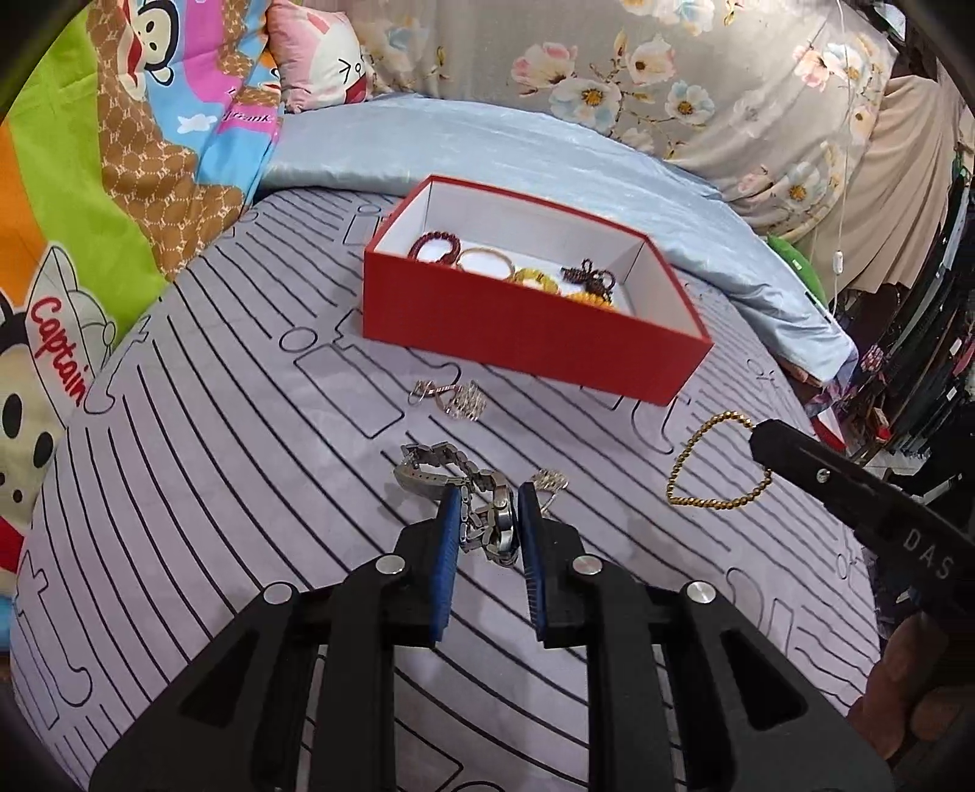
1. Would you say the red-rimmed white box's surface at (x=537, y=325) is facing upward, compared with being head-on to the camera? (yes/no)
No
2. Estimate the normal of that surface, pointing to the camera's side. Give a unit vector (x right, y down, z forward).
[-0.08, 0.75, -0.65]
